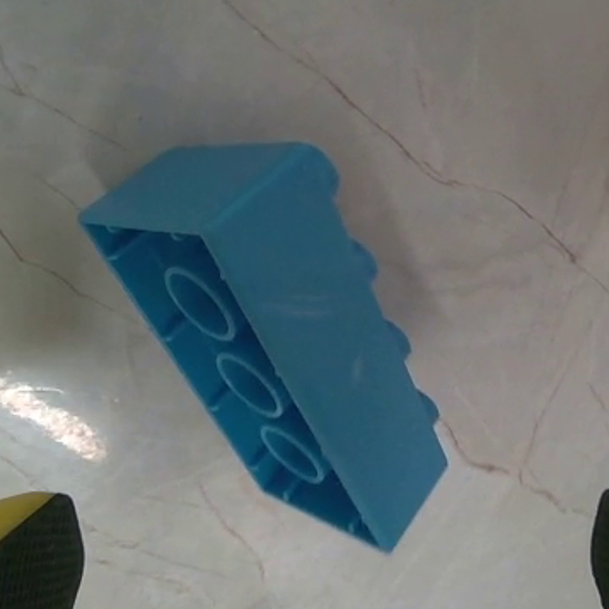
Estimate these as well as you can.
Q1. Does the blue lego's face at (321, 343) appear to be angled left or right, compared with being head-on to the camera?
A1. Right

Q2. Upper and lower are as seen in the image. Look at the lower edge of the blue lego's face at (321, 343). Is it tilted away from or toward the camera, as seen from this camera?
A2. Away from the camera

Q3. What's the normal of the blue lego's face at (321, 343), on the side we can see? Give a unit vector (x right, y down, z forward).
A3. [0.66, 0.15, -0.73]

